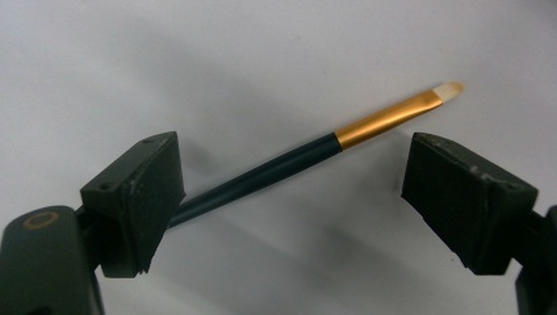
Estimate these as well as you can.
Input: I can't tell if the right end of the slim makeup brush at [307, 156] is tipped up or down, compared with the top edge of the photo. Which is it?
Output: up
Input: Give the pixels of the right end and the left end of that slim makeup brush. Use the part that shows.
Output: [461, 84] and [167, 220]
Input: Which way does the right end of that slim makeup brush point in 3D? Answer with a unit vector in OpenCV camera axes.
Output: [0.90, -0.42, -0.16]
